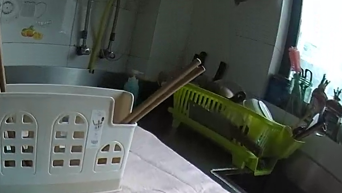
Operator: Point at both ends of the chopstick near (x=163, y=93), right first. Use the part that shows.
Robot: (x=203, y=64) and (x=124, y=124)
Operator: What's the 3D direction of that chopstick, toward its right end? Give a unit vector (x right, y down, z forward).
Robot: (0.79, -0.61, -0.02)
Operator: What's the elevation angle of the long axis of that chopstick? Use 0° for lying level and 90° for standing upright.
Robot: 54 deg
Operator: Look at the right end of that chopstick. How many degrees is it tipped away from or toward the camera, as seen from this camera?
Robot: toward by 2 deg
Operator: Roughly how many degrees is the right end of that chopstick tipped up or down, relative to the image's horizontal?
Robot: up by 37 deg
